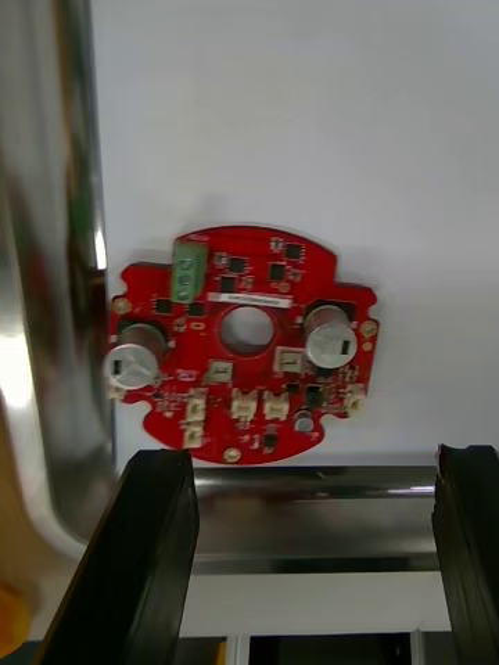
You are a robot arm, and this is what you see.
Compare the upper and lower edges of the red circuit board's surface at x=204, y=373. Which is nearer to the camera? The upper edge.
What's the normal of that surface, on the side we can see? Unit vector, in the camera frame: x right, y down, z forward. x=-0.01, y=0.43, z=-0.90
